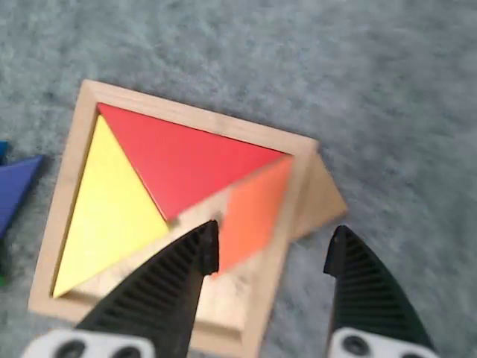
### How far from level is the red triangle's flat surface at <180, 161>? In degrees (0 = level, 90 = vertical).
0°

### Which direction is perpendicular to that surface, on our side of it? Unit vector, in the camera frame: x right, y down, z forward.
x=-0.01, y=0.03, z=-1.00

